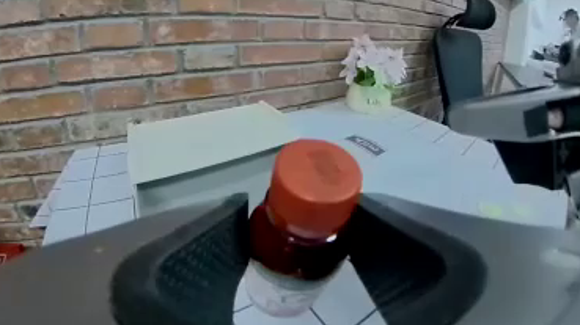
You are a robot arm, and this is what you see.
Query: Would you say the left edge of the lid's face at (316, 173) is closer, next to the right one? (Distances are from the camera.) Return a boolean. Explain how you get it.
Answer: Normal (right, down, forward): x=0.11, y=-0.61, z=-0.78
Result: True
